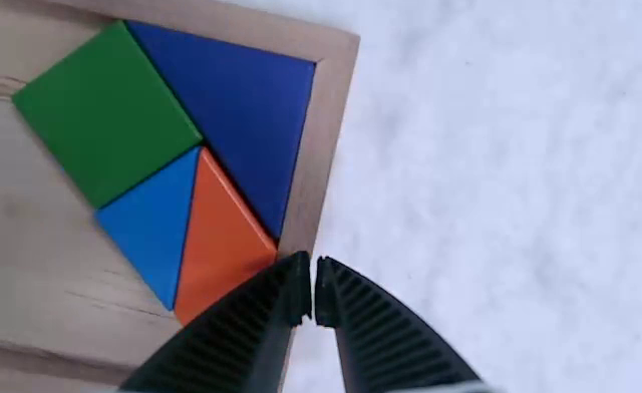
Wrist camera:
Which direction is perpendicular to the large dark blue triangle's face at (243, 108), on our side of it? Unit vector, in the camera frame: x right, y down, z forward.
(0.00, 0.16, -0.99)
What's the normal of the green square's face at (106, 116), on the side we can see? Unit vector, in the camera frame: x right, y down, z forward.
(-0.04, 0.16, -0.99)
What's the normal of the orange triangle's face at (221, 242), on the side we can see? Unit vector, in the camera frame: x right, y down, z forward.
(0.02, 0.18, -0.98)
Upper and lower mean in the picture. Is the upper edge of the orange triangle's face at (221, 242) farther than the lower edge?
Nope
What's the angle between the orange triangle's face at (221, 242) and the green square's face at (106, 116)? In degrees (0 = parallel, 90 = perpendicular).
3°
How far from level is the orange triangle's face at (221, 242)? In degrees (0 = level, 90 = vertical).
1°
